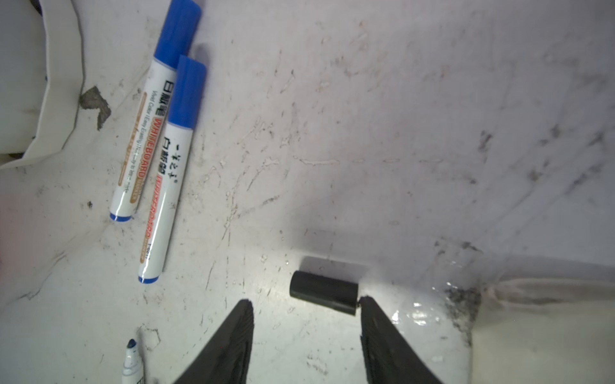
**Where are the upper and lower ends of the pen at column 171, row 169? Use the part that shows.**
column 194, row 60 and column 147, row 283

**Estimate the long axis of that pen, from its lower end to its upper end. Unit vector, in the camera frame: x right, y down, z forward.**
(0.35, -0.91, -0.23)

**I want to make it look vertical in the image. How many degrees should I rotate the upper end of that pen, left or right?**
Turn it left by 12°.

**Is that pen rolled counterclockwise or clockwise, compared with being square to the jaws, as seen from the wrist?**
Clockwise.

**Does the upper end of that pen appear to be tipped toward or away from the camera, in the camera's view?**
Toward the camera.

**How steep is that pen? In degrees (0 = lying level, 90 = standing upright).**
1°.

